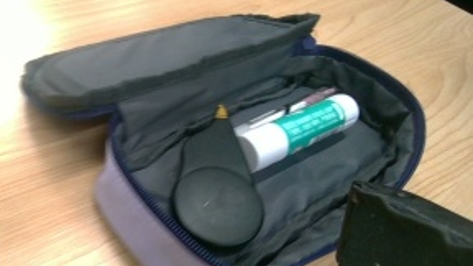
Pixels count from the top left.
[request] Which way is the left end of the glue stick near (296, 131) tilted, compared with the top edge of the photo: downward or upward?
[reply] Down
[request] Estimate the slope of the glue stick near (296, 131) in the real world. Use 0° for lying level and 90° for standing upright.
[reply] 0°
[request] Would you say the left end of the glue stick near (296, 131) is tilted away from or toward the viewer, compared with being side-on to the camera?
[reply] Toward
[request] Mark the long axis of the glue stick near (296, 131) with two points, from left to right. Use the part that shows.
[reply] (243, 153) and (357, 105)
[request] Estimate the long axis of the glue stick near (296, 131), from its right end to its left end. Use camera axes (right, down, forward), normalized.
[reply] x=-0.72, y=0.28, z=-0.64
